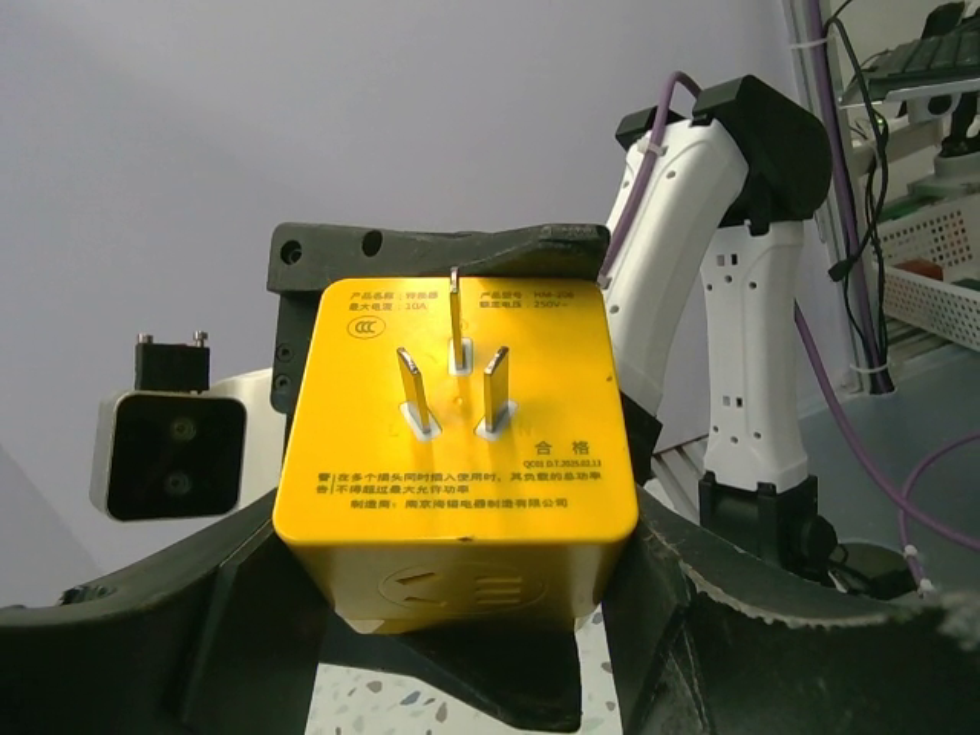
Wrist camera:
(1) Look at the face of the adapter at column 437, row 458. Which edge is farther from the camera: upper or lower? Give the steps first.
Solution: Normal (right, down, forward): x=-0.01, y=-0.62, z=-0.79
Result: upper
